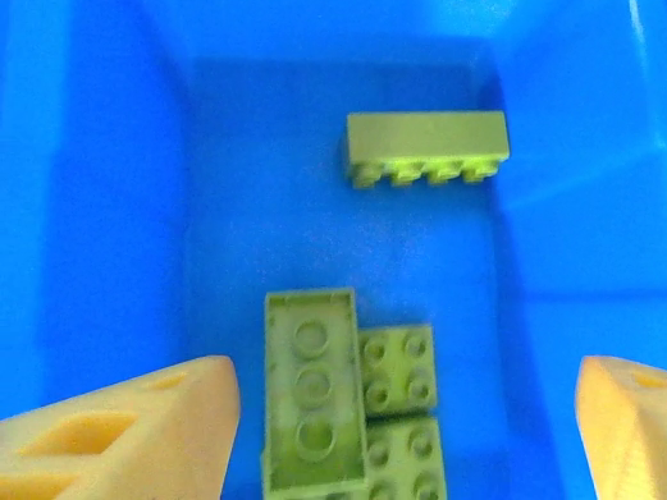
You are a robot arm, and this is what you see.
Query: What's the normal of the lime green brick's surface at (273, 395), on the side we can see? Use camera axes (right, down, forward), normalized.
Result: [0.06, -0.35, -0.93]
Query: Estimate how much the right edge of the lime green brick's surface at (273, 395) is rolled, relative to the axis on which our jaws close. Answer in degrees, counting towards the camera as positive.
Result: -11
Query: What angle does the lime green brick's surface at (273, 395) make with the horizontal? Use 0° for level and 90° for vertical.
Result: 15°.
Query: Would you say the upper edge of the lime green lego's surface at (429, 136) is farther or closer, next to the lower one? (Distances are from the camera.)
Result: Farther.
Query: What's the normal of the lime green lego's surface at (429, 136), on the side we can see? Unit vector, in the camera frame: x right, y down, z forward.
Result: [0.05, -0.14, -0.99]
